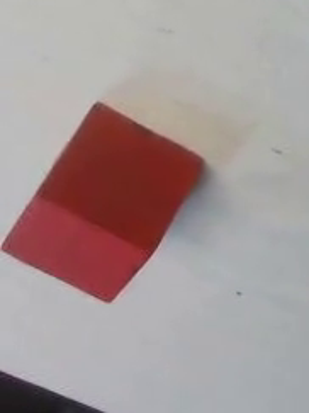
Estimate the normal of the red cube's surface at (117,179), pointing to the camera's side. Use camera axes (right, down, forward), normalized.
(0.34, -0.43, -0.83)
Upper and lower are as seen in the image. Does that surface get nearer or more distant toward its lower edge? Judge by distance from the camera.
nearer
